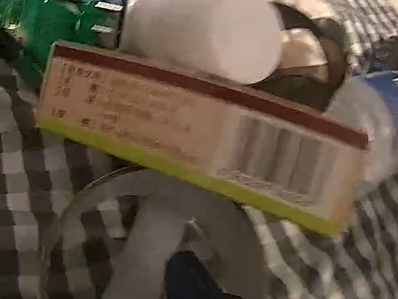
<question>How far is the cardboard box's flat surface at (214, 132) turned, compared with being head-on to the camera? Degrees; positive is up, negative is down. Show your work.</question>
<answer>Normal (right, down, forward): [-0.15, 0.05, -0.99]
Result: 0</answer>
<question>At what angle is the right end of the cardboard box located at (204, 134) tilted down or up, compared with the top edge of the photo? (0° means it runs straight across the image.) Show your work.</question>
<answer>Ends: right (357, 195); left (43, 80)
Result: 20° down</answer>
